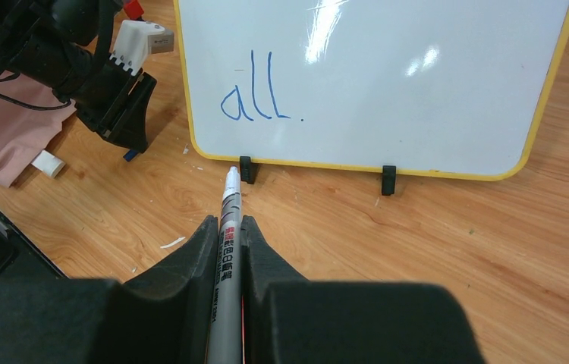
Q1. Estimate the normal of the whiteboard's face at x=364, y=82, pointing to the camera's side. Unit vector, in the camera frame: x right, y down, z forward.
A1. [-0.25, 0.40, -0.88]

